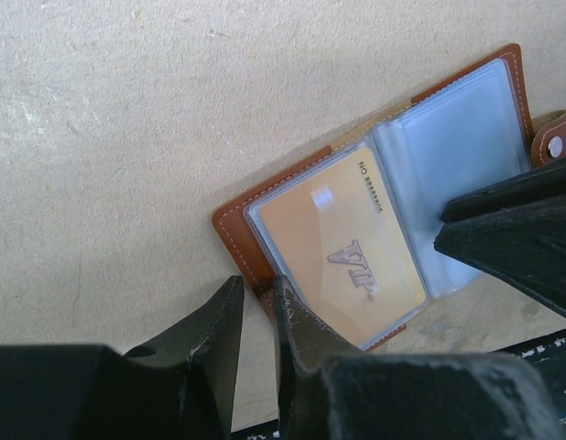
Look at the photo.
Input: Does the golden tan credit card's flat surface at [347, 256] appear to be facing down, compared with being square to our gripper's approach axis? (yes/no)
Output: No.
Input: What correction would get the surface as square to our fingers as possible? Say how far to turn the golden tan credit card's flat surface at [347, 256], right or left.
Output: Turn it left by 16 deg.
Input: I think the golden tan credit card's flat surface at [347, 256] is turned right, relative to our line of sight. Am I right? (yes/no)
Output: Yes.
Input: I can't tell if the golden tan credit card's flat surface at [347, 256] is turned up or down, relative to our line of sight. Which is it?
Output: Down.
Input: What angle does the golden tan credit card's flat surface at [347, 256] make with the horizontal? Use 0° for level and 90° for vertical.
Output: 1 deg.
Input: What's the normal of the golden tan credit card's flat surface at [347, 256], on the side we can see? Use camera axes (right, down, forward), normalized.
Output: (0.26, 0.26, -0.93)
